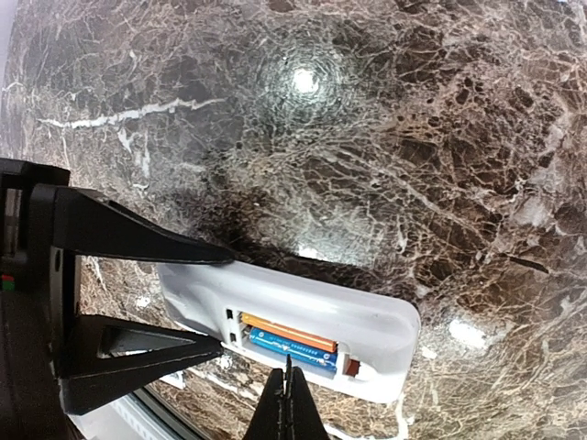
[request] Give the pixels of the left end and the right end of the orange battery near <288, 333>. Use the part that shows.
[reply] <240, 316> and <337, 347>
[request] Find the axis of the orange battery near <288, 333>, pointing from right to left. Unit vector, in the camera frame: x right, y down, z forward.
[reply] (-0.88, -0.13, 0.45)
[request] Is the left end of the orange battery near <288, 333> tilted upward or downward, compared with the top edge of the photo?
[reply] Upward
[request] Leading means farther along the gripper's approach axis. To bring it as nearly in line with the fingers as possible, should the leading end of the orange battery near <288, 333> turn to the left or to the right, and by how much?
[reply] Turn it to the right by 61°
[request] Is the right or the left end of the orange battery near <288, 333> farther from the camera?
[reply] The left end
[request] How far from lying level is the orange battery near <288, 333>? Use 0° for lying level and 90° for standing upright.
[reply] 1°
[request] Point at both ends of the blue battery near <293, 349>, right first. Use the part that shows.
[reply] <337, 363> and <249, 333>
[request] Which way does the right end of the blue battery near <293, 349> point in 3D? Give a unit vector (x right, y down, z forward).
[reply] (0.89, 0.16, -0.42)
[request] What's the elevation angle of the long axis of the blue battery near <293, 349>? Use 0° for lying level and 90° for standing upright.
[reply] 1°
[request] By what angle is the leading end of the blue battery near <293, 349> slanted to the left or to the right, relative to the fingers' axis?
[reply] To the left by 62°
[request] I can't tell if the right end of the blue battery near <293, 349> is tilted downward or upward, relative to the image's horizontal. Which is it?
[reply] Downward
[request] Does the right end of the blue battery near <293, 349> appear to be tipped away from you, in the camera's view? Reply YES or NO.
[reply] NO
